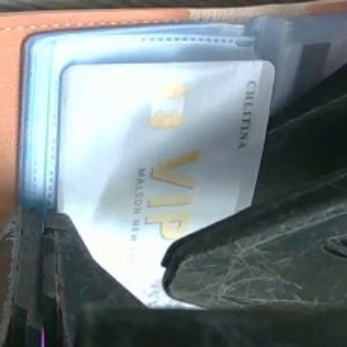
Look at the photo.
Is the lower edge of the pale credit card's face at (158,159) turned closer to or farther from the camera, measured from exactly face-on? Farther.
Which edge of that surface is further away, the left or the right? Right.
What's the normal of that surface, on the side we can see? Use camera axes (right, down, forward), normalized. [0.38, 0.41, -0.83]
